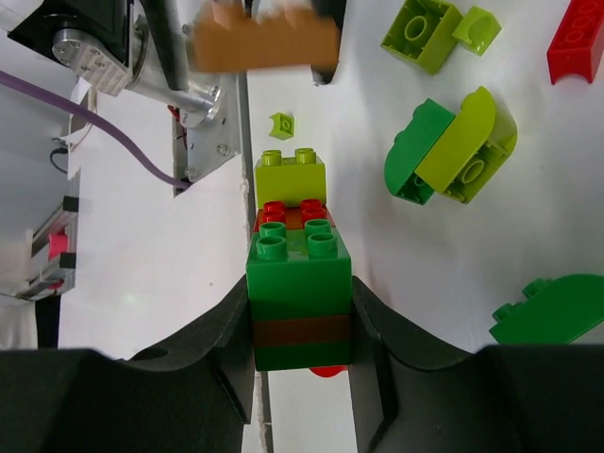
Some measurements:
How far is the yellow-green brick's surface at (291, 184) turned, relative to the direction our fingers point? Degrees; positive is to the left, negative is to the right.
4

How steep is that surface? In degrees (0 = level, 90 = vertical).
47°

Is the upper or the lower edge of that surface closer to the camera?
upper

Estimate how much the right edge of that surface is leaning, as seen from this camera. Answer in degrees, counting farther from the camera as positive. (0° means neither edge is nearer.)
-5

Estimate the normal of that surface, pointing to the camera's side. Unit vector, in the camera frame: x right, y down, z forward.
(-0.06, 0.28, -0.96)

